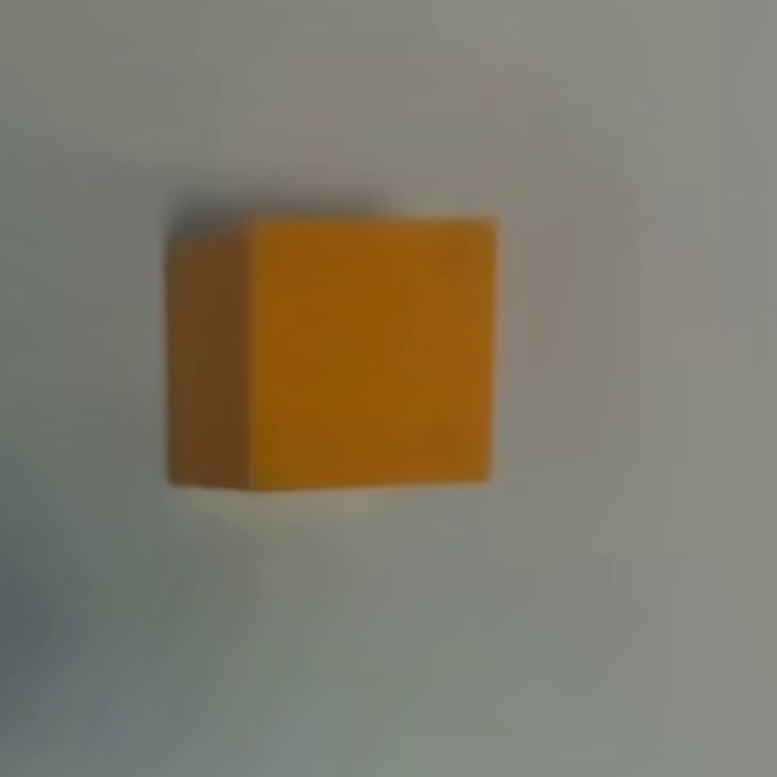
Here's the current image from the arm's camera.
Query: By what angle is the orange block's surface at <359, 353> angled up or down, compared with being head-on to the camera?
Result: 8 degrees up
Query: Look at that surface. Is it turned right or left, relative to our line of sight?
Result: Right
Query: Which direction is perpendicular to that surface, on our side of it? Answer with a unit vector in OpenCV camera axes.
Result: [0.40, -0.10, -0.91]
